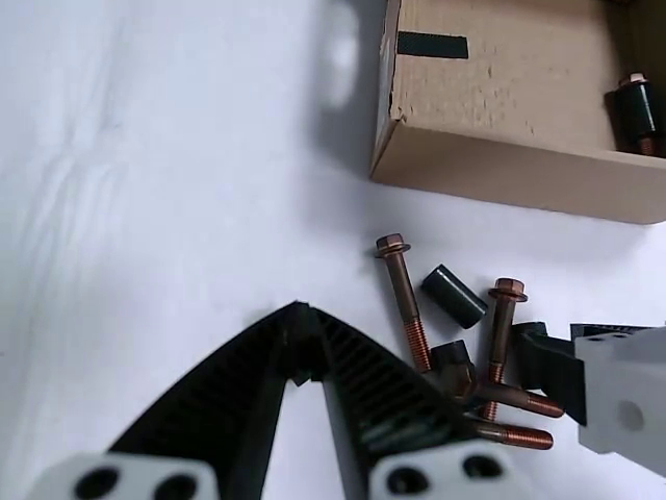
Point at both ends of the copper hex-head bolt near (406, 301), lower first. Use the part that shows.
(425, 371) and (387, 235)
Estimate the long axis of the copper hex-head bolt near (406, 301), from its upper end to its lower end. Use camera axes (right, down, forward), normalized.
(0.24, 0.96, -0.16)
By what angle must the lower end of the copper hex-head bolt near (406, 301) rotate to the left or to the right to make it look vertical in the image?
turn it to the left by 15 degrees
